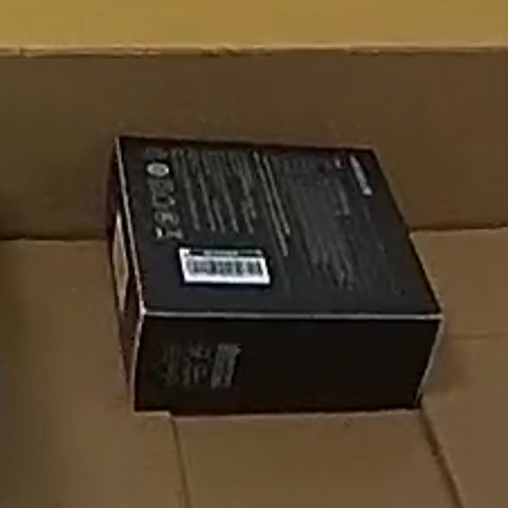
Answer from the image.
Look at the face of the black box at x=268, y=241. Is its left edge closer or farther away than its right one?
Closer
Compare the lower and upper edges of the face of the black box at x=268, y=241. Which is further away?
The upper edge
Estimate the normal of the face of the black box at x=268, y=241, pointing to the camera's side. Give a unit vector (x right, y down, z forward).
x=0.16, y=-0.78, z=-0.61
